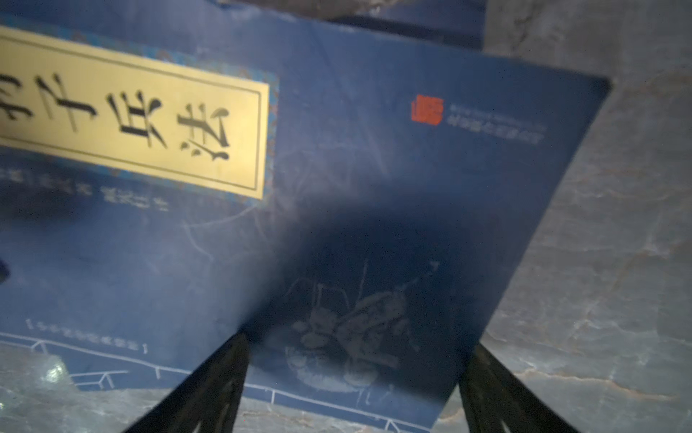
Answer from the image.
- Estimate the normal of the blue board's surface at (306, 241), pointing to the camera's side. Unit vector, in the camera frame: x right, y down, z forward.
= [-0.10, 0.39, -0.92]
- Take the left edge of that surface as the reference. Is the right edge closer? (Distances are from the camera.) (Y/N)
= Y
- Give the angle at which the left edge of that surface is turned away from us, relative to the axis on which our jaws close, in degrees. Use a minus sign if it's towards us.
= 6
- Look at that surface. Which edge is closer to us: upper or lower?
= upper
